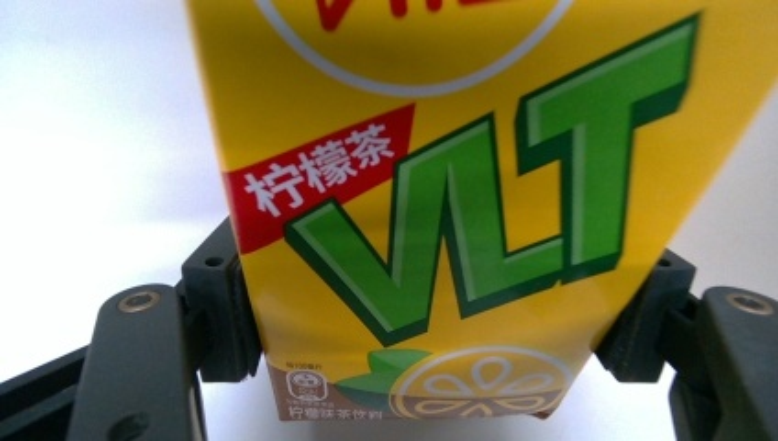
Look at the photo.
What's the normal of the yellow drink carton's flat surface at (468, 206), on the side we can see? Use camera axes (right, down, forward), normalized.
x=0.01, y=0.56, z=-0.83
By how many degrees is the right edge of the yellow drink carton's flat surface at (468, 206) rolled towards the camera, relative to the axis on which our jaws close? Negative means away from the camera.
0
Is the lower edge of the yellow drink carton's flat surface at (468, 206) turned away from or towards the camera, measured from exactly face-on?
Away
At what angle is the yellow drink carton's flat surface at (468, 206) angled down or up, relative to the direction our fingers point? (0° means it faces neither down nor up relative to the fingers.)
Down by 17°
